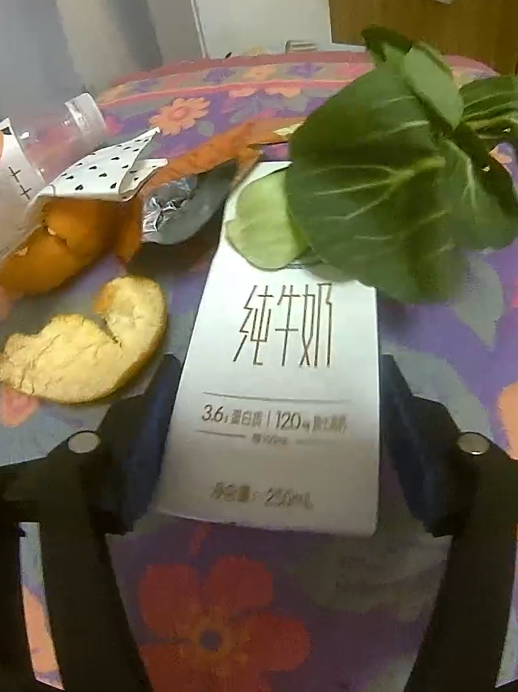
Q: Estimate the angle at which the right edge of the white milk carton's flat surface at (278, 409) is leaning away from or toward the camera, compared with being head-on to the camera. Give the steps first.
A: Normal (right, down, forward): (-0.13, -0.48, -0.87)
Result: toward by 5°
